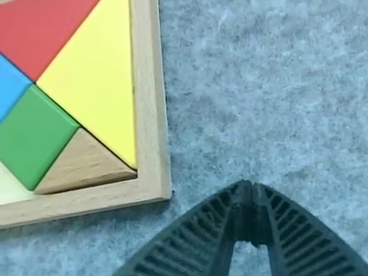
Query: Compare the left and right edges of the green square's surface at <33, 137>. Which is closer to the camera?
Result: the right edge
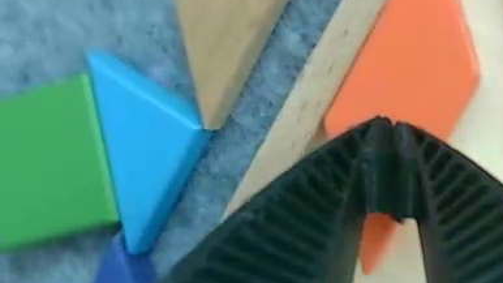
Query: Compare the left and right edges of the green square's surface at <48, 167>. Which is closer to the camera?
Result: the right edge
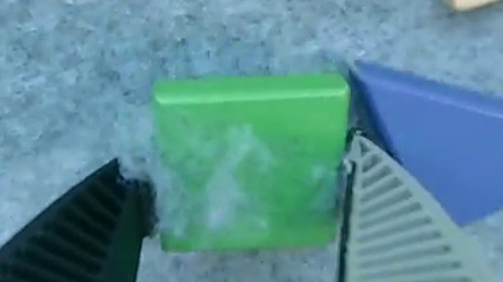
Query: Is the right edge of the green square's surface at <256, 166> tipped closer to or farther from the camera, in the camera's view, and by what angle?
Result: 7° farther from the camera
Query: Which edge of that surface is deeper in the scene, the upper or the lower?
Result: the lower edge
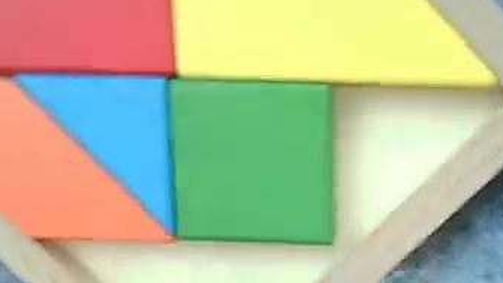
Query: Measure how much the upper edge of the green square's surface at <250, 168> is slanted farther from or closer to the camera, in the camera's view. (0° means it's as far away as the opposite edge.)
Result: 4° closer to the camera
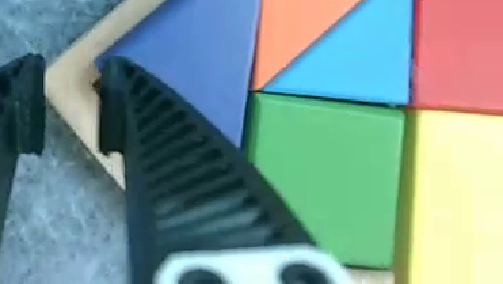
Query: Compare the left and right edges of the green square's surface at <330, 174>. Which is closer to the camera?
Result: the left edge
